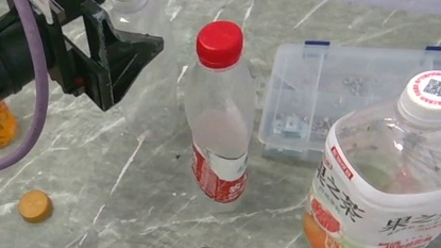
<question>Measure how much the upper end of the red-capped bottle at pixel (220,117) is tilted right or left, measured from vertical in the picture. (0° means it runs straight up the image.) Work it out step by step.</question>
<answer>Ends: upper (218,21); lower (222,209)
Result: left by 1 degree</answer>
